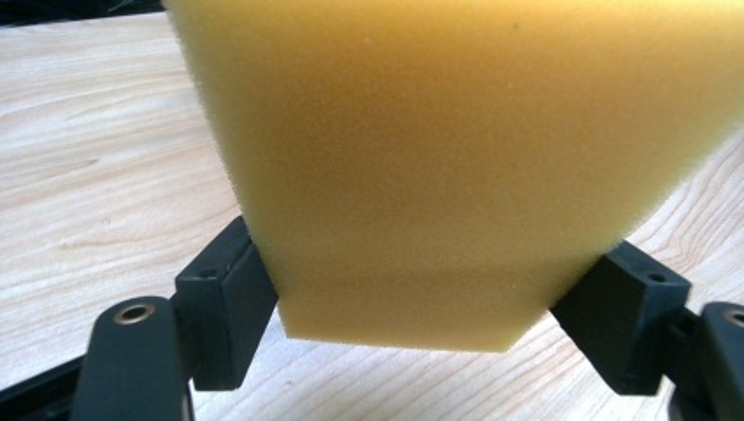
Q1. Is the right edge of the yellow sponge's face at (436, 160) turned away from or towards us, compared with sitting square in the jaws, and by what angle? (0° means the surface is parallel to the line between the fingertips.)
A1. Towards by 3°

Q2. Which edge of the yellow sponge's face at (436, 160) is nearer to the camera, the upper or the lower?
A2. Upper

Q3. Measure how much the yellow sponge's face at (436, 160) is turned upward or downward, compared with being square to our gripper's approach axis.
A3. Down by 35°

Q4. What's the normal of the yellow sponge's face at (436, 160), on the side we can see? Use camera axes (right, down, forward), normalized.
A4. [-0.06, 0.80, -0.60]

